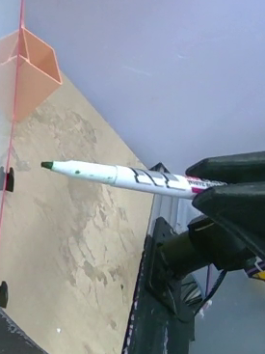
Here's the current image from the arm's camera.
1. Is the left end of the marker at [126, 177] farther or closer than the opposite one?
Closer
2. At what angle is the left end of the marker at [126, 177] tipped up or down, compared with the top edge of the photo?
Up by 9°
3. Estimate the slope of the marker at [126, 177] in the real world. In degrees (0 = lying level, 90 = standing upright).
30°
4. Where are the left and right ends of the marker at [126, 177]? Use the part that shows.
[41, 163] and [223, 193]
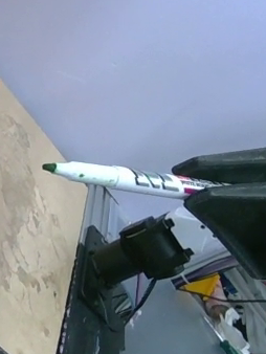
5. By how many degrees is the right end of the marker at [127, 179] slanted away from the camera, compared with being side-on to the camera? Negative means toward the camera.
40
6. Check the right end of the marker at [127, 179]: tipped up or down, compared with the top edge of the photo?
Down
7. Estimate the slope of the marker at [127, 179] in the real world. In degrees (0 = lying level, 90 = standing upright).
26°
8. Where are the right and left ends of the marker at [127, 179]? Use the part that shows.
[223, 193] and [42, 167]
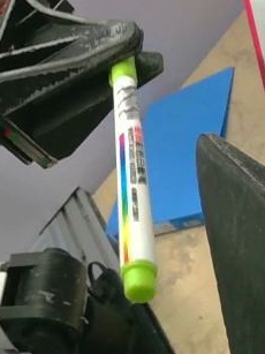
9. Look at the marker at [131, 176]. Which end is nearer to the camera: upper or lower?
The lower end
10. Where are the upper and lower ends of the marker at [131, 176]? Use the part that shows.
[122, 58] and [141, 302]
